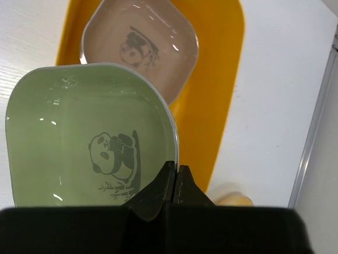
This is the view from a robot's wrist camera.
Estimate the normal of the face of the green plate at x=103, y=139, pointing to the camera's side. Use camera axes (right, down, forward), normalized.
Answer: x=-0.25, y=0.09, z=-0.96
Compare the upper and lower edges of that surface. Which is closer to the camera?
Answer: Upper.
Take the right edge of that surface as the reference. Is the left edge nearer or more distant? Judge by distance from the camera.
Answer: More distant.
